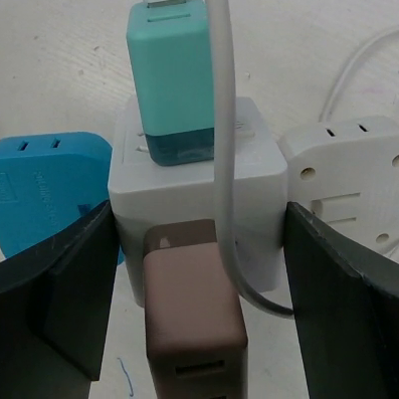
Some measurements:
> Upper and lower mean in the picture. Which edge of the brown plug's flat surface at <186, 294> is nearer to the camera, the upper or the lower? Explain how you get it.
Normal (right, down, forward): x=-0.15, y=-0.55, z=-0.82
Result: Lower.
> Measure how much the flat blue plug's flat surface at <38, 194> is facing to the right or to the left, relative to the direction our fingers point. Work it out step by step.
Normal (right, down, forward): x=0.07, y=0.60, z=-0.80
Fingers: x=0.01, y=-0.82, z=0.57
Result: Right by 5°.
